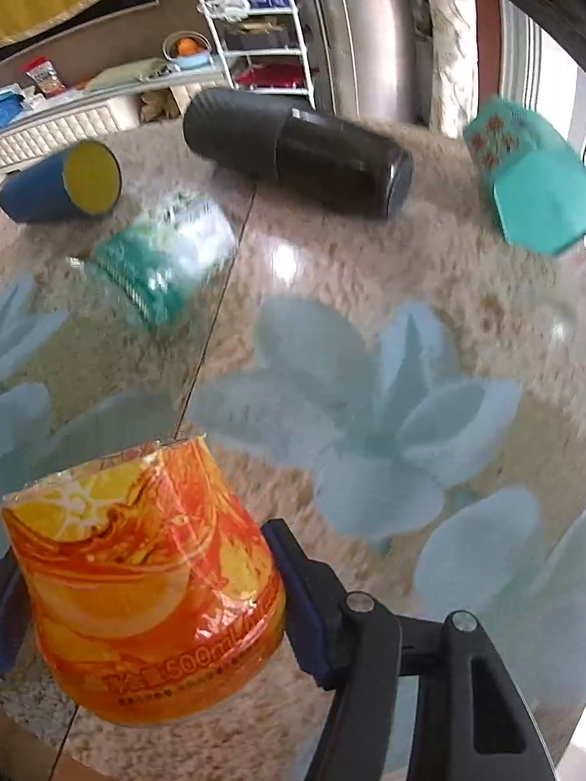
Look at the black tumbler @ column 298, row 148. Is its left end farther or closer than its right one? farther
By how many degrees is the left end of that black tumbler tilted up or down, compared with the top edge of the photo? up by 20 degrees
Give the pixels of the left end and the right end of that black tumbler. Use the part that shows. column 184, row 116 and column 406, row 198
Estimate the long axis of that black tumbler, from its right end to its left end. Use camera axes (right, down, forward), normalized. [-0.81, -0.57, 0.15]
